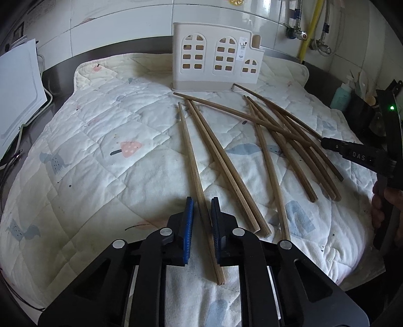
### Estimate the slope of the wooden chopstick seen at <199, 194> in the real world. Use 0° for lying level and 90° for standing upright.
1°

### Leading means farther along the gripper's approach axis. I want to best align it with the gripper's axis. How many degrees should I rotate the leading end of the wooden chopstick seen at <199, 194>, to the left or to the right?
Turn it right by 14°

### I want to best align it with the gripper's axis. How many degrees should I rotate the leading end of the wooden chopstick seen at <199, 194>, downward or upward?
Turn it down by 34°

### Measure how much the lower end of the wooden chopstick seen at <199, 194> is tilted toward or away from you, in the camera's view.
Toward by 43°

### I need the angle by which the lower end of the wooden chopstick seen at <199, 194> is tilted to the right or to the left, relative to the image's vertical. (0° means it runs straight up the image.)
Right by 13°

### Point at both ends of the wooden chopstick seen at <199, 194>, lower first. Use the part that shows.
<221, 285> and <180, 102>

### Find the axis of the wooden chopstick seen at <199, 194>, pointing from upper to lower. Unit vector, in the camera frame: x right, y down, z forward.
[0.20, 0.75, -0.63]

